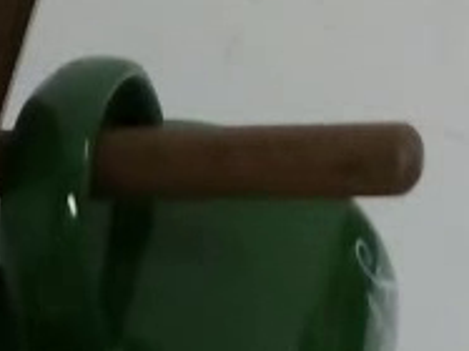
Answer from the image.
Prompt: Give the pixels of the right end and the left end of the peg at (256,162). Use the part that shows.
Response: (423,161) and (98,163)

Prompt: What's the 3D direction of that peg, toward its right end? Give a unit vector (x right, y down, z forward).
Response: [0.95, 0.02, -0.30]

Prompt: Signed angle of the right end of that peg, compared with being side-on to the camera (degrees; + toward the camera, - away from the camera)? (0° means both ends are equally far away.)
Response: 17

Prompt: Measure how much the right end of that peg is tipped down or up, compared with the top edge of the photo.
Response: 0 degrees.

